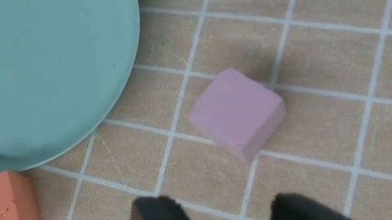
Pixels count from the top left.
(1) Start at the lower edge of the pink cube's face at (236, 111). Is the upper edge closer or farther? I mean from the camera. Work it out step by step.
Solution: Normal (right, down, forward): (-0.18, -0.28, -0.94)
Result: farther
